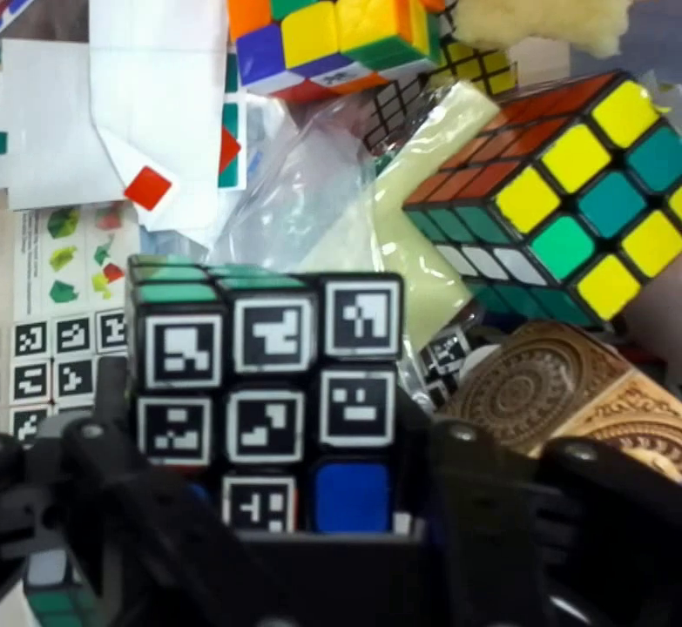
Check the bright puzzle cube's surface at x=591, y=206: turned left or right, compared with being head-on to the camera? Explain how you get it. Normal (right, down, forward): (0.33, 0.12, -0.94)
Result: Right.
